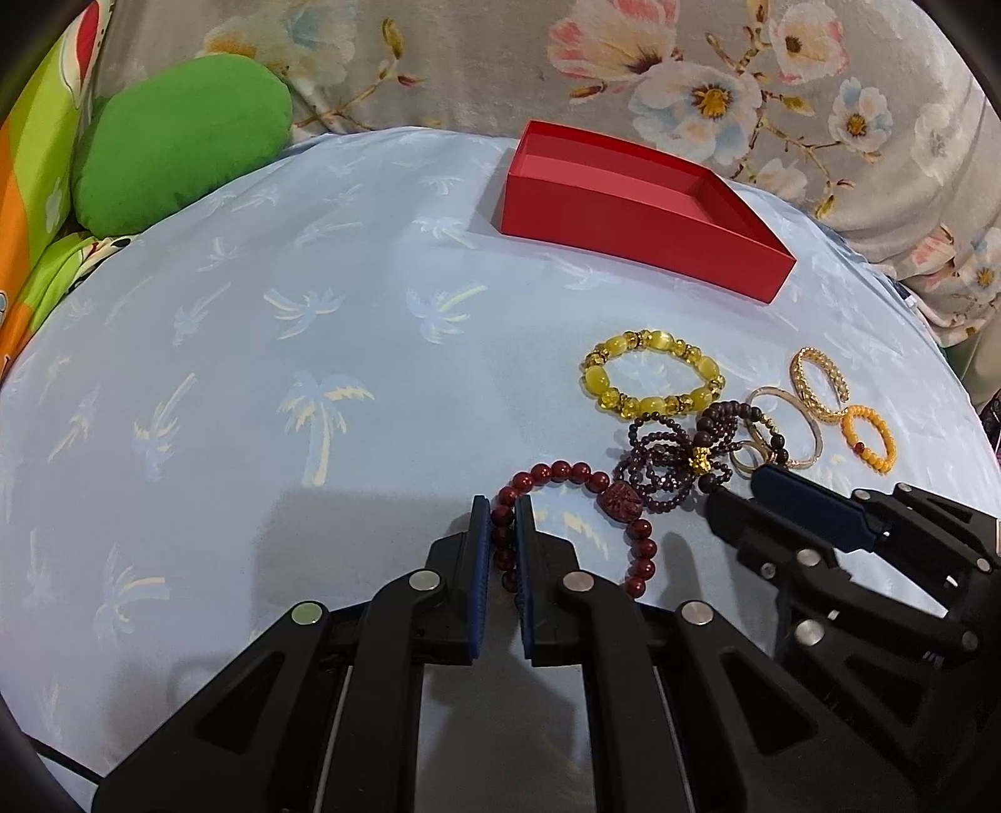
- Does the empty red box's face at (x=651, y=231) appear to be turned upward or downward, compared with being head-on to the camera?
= downward
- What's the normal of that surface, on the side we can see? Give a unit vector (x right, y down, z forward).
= x=-0.12, y=0.78, z=-0.61
